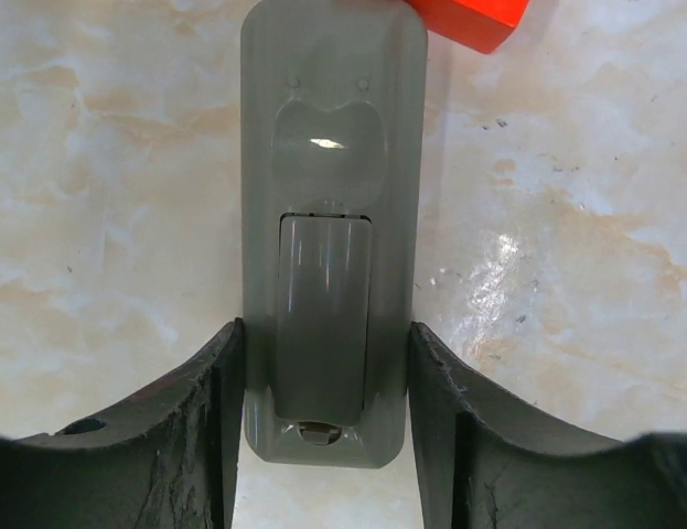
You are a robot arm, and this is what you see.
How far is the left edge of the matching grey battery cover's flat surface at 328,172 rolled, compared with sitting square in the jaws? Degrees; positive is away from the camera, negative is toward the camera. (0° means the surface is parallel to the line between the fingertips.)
1
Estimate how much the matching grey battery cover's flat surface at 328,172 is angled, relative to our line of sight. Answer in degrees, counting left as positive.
2
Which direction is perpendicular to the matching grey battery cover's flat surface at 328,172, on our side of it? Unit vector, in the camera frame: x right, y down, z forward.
(-0.01, 0.12, -0.99)
